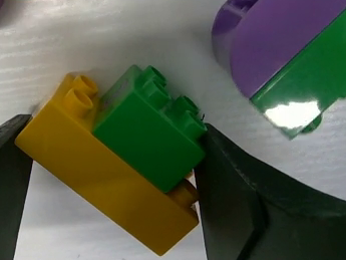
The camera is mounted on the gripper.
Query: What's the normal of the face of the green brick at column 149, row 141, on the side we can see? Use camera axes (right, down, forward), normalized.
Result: [0.10, 0.39, -0.91]
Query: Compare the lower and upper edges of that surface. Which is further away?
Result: the lower edge
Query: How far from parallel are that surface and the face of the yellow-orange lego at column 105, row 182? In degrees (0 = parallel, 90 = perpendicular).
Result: 4°
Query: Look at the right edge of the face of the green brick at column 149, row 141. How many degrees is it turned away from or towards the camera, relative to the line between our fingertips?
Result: 0°
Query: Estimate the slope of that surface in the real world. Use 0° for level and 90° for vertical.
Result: 1°
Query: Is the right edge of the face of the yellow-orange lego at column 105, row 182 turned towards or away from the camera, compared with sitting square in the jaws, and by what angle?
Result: towards the camera by 4°
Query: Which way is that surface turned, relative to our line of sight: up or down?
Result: down
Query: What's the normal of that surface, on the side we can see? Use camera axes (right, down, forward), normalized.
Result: [0.02, 0.40, -0.91]
